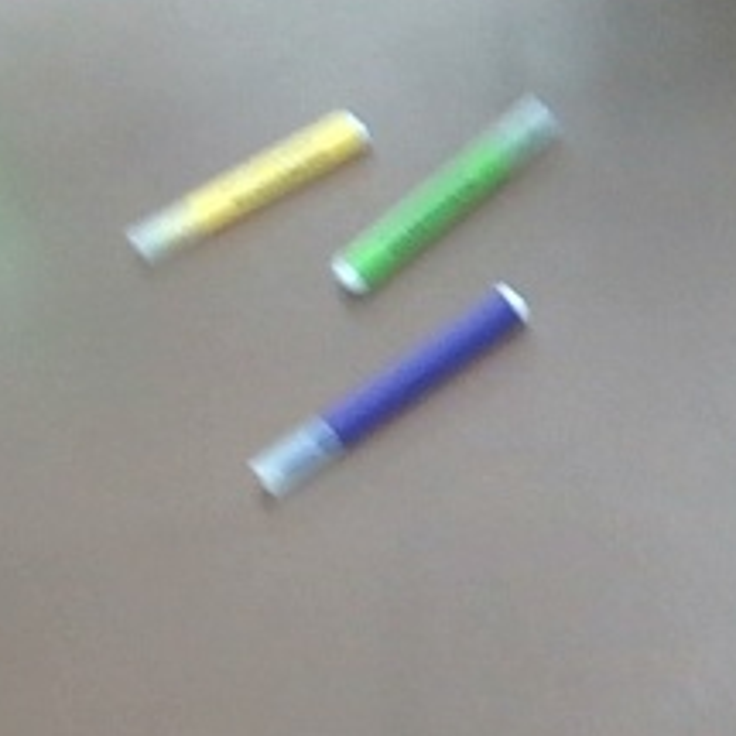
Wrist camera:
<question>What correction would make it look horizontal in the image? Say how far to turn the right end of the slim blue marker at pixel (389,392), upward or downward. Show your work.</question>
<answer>Ends: right (522,299); left (259,483)
Result: turn it downward by 35 degrees</answer>
